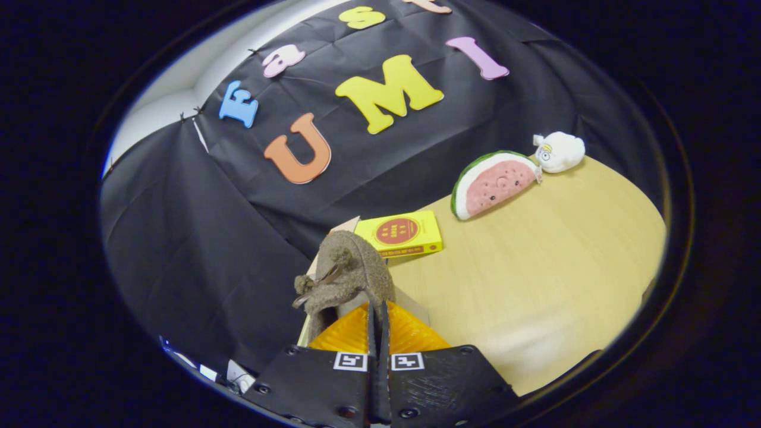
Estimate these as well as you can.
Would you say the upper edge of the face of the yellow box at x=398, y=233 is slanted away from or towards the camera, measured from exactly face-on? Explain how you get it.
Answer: Normal (right, down, forward): (-0.23, -0.81, -0.54)
Result: Away from the camera
